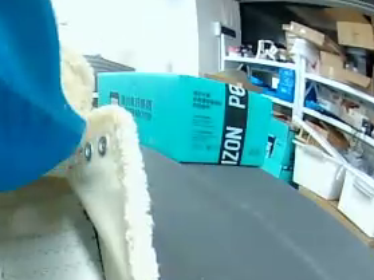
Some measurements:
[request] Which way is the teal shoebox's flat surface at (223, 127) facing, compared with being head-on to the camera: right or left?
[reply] Right.
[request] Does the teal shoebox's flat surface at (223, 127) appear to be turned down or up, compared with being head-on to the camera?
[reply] Down.
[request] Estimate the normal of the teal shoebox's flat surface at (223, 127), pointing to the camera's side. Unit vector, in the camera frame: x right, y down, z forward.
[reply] x=0.58, y=0.22, z=-0.78
